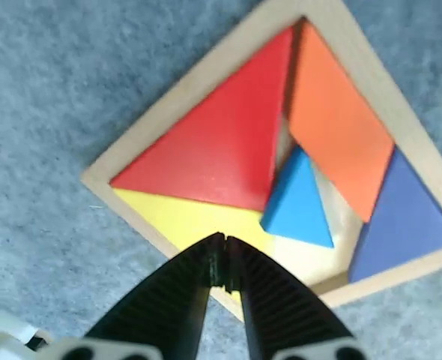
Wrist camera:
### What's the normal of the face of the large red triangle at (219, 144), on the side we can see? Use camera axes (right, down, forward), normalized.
[-0.24, 0.52, -0.82]

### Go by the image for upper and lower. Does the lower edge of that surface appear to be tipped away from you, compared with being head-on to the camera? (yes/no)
Yes.

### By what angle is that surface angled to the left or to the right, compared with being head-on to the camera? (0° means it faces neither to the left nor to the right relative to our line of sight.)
16° to the left.

